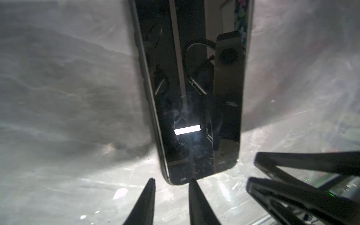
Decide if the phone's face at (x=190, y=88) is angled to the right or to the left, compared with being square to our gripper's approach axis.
right
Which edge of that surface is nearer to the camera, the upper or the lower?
upper
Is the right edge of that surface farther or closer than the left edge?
farther
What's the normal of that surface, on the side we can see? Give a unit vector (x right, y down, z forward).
x=0.34, y=0.31, z=-0.89
